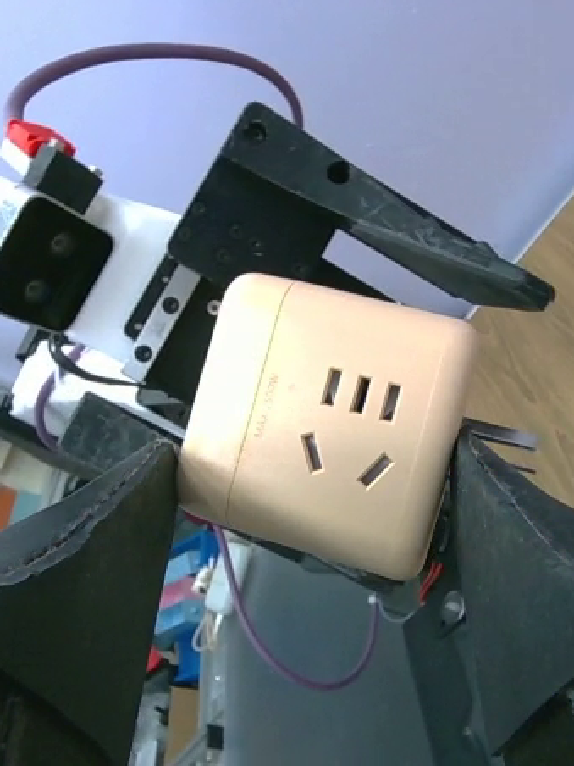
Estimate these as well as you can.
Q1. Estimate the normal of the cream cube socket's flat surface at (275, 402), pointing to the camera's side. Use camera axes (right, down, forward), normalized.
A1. [-0.23, -0.10, -0.97]

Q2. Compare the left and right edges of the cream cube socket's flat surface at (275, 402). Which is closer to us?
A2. Right

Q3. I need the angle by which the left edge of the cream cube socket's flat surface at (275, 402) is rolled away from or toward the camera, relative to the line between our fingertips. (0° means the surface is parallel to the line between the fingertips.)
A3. 8 degrees away

